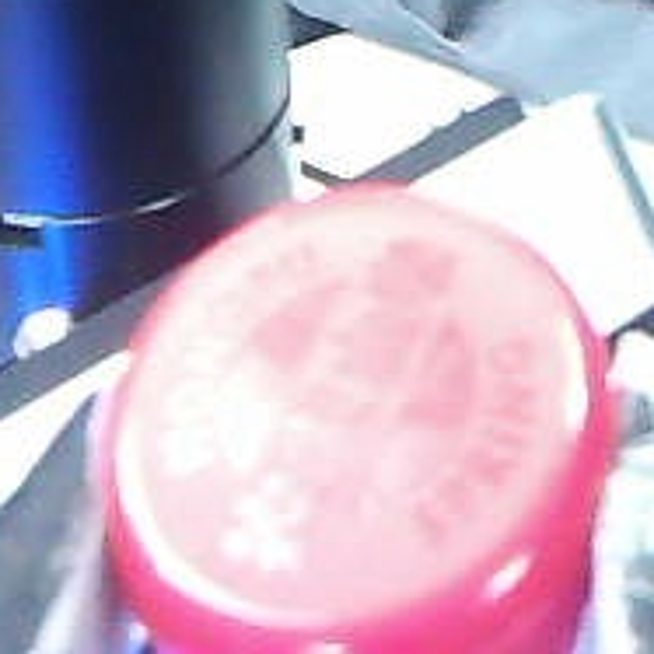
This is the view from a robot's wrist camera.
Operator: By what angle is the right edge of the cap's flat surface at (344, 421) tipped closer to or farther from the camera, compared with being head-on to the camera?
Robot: 5 deg closer
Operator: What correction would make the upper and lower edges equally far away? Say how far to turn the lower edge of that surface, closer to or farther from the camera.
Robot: Turn it 32 deg farther from the camera
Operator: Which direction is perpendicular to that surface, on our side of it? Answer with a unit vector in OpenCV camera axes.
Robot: x=-0.09, y=-0.57, z=-0.82
